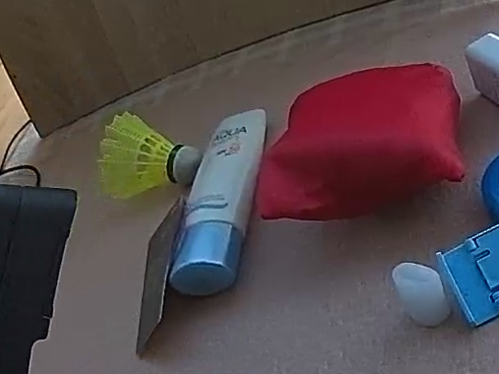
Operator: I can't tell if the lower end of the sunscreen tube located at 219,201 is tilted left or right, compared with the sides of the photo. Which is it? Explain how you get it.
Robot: Ends: lower 197,299; upper 248,105
Result: Left.
